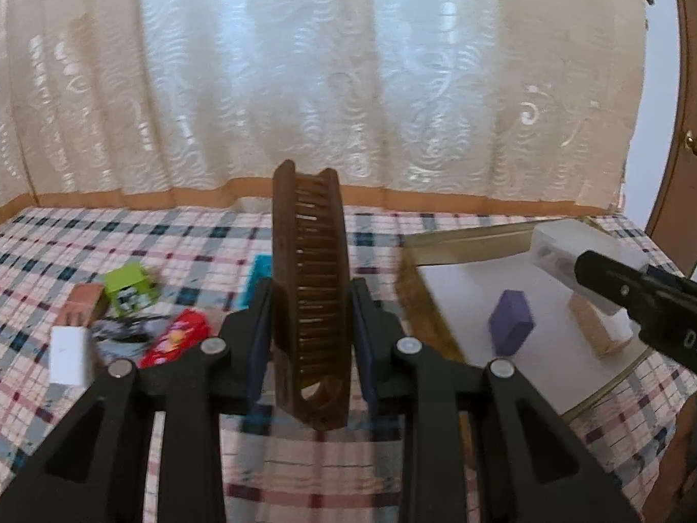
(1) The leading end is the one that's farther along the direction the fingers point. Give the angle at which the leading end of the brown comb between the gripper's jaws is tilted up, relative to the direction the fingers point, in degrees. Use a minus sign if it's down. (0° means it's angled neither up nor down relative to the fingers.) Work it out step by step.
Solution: Ends: upper (306, 159); lower (316, 430)
Axis, lower to upper (right, down, forward): x=-0.06, y=-0.99, z=0.11
Fingers: x=-0.12, y=-0.42, z=0.90
Result: 58
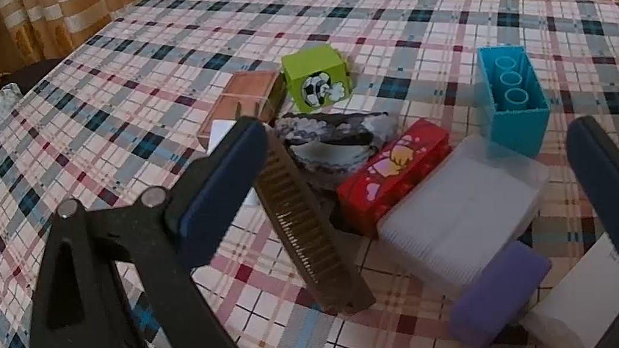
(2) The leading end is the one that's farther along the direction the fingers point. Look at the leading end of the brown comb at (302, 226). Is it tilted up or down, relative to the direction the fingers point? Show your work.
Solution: Ends: upper (264, 131); lower (349, 316)
Axis, lower to upper (right, down, forward): x=-0.35, y=-0.83, z=0.43
Fingers: x=0.24, y=-0.64, z=0.73
Result: Up.
